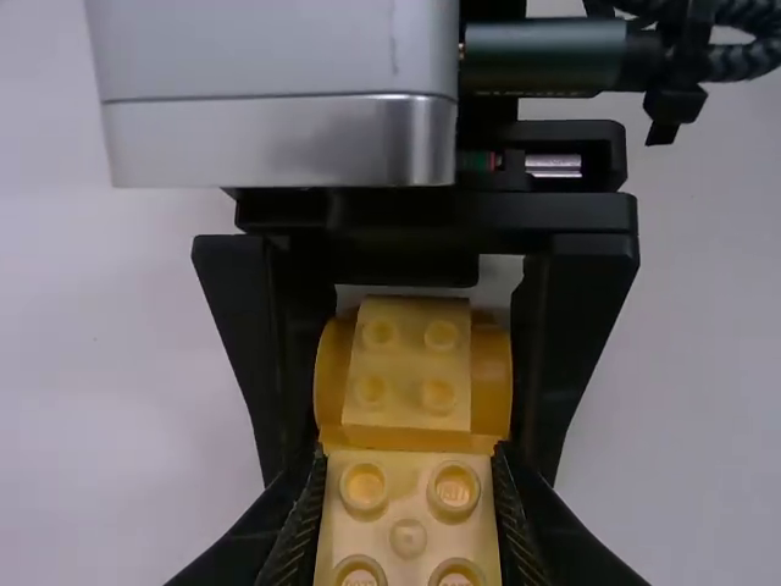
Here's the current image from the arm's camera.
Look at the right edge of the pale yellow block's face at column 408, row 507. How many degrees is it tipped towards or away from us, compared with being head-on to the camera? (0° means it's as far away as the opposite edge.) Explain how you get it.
Normal (right, down, forward): [-0.03, -0.58, -0.81]
Result: 0°.
